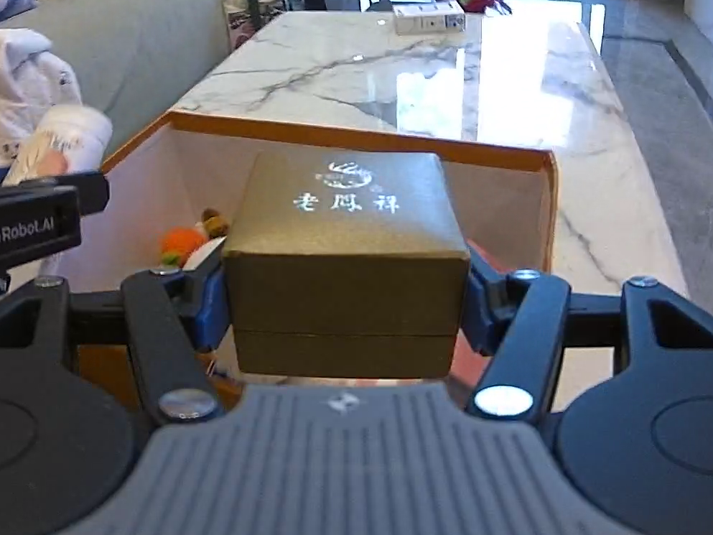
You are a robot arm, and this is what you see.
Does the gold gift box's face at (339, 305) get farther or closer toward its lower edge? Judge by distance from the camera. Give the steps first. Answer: Normal (right, down, forward): [0.01, 0.57, -0.82]
Result: Farther
